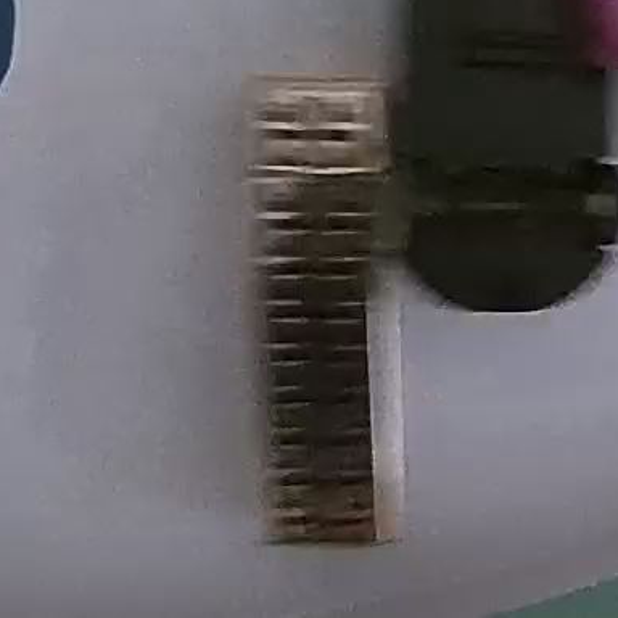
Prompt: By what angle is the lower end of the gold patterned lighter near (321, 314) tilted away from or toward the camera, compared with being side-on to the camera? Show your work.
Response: Ends: lower (332, 545); upper (314, 76)
Axis, upper to lower (right, down, forward): (0.02, 0.99, 0.12)
Result: 8° away.

